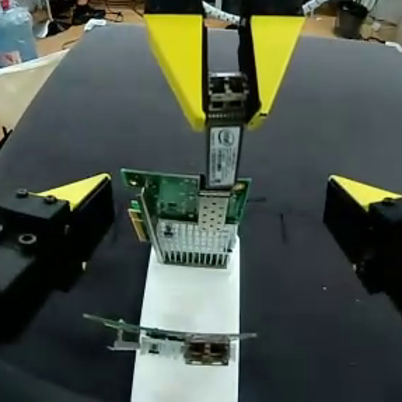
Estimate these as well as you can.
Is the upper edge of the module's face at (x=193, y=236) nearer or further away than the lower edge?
Nearer
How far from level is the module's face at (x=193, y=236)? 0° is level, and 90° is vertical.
90°
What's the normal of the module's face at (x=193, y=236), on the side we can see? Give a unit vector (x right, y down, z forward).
(-0.04, 0.87, -0.49)
